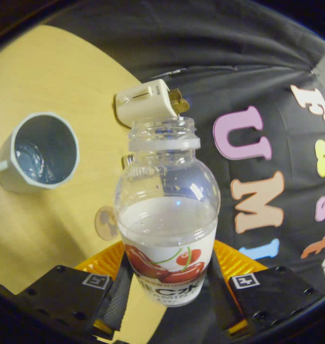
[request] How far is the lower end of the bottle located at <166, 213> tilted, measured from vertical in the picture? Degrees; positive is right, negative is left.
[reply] 4
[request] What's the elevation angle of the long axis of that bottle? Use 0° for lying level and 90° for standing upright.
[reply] 8 degrees
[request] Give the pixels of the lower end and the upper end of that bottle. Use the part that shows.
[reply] <174, 306> and <162, 117>
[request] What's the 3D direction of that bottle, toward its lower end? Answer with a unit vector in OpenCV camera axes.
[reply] (0.04, 1.00, -0.03)
